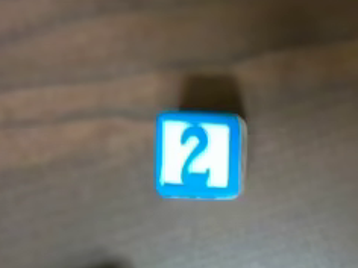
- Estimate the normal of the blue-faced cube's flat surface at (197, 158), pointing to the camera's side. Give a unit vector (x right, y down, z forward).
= (-0.22, -0.05, -0.98)
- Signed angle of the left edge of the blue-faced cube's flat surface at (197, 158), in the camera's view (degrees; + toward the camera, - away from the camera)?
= -10
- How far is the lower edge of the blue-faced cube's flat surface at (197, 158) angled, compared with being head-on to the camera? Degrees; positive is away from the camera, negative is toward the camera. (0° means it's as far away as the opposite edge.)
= 0
